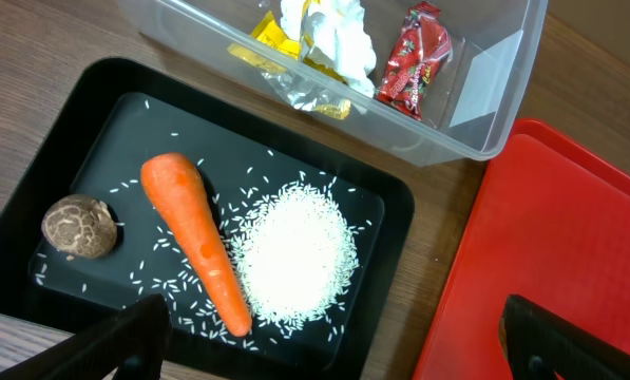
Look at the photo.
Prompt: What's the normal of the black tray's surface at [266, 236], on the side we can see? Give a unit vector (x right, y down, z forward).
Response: x=0.19, y=-0.11, z=-0.98

